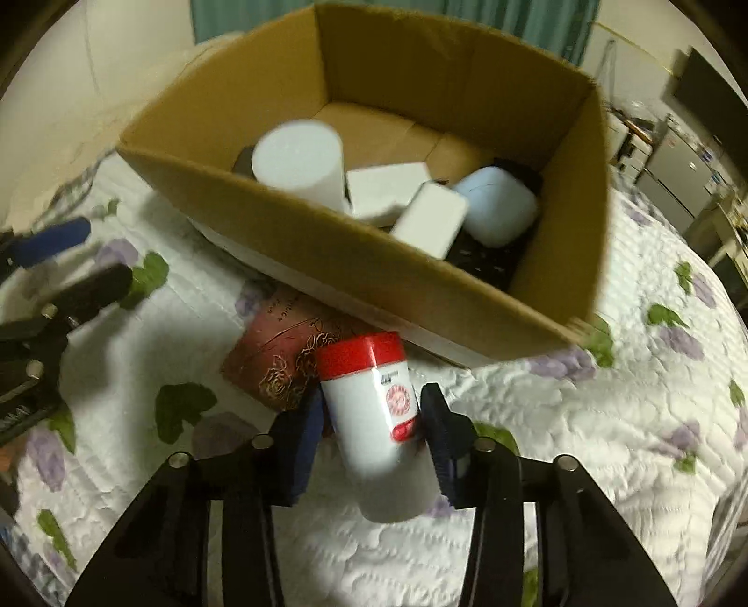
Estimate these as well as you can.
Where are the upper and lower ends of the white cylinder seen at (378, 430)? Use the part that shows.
(358, 337) and (399, 521)
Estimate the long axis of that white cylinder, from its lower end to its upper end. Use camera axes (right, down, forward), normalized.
(-0.20, -0.96, 0.17)
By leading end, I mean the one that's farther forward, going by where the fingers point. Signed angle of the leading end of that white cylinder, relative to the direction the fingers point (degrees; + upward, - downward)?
67
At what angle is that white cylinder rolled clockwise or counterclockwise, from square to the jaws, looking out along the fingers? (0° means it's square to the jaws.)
13 deg CCW
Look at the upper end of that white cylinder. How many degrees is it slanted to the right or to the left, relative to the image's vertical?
13 deg left
